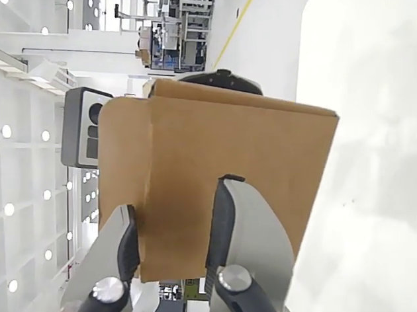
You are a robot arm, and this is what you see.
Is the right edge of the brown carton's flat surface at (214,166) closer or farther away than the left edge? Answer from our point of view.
farther away
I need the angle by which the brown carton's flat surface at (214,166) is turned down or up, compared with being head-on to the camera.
down by 11 deg
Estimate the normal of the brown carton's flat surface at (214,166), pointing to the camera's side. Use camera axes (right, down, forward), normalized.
x=0.32, y=0.15, z=-0.93
